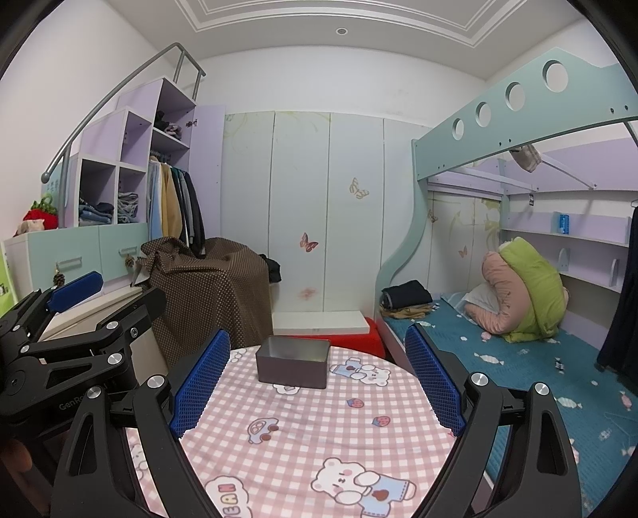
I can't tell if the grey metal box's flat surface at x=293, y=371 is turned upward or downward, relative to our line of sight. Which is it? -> downward
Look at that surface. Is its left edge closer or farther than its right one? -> farther
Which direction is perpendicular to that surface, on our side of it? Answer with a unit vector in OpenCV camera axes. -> (-0.11, 0.12, -0.99)
